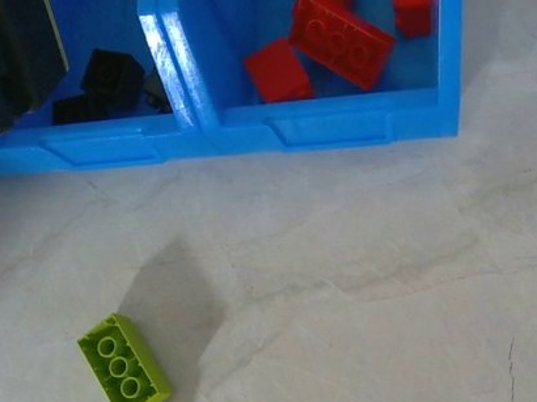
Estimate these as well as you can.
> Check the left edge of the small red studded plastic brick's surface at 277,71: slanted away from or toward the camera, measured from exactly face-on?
Away
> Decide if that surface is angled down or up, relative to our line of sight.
Up
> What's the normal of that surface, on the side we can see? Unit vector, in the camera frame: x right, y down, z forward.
x=-0.30, y=-0.30, z=-0.90
